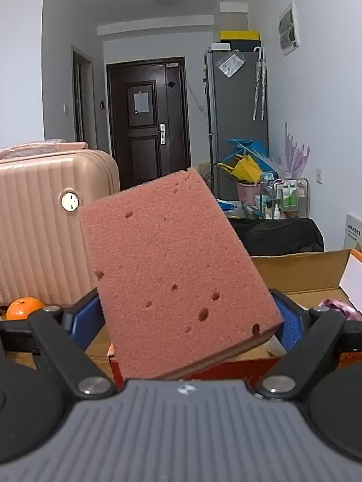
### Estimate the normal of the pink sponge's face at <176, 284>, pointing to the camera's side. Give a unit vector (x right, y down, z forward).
[-0.11, -0.52, -0.85]

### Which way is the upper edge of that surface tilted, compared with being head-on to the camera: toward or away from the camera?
Away

